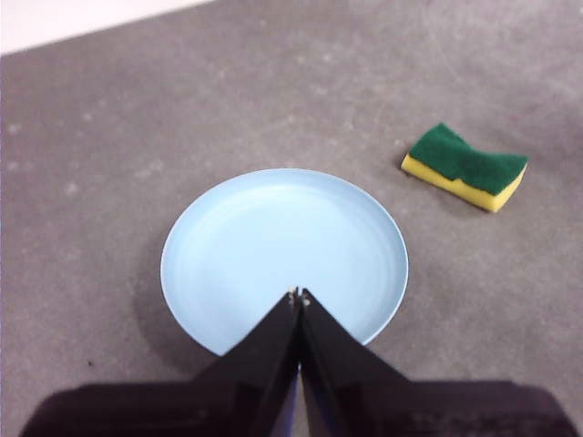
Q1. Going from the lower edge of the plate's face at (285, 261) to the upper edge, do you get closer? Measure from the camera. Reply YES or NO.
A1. NO

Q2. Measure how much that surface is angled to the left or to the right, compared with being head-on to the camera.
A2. left by 1°

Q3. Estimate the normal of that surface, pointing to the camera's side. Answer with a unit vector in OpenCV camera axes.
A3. [0.00, -0.65, -0.76]

